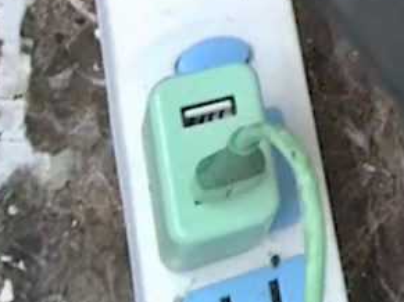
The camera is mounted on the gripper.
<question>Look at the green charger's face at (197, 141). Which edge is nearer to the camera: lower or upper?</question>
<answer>lower</answer>
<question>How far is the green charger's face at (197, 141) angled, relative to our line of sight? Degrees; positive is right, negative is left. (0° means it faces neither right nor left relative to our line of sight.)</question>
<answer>6</answer>
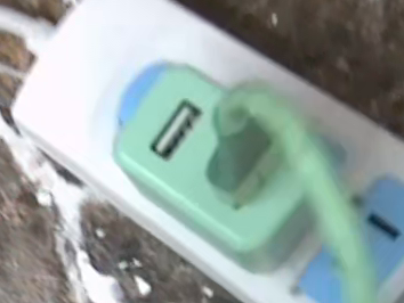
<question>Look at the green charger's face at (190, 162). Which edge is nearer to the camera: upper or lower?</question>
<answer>lower</answer>
